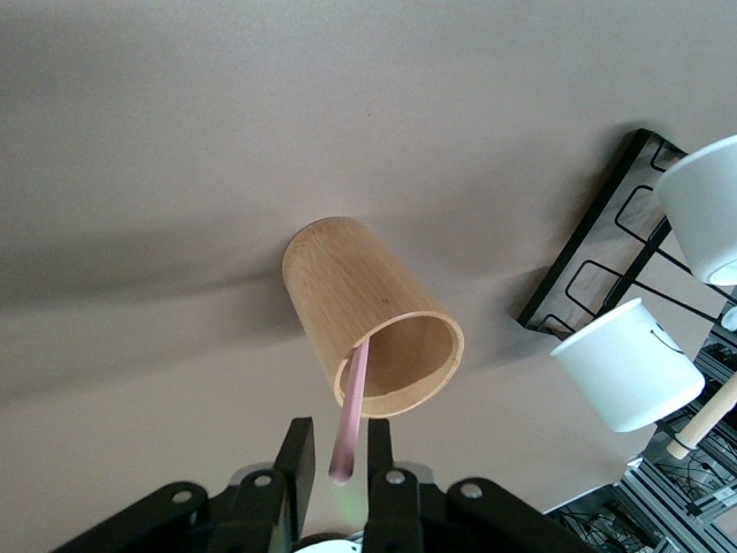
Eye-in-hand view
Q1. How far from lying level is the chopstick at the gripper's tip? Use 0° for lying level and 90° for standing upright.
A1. 60°

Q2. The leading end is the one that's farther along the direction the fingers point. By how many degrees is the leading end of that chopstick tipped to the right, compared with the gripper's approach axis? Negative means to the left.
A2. 4

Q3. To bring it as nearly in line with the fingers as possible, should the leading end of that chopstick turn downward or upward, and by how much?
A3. Turn it down by 12°

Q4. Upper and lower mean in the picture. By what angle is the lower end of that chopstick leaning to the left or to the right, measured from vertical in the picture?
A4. Left by 10°

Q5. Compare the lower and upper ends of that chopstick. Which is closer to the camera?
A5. Lower

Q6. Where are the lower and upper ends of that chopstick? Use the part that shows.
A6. column 339, row 484 and column 363, row 339

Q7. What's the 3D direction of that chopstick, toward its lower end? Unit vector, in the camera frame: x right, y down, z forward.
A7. (-0.07, 0.32, -0.95)

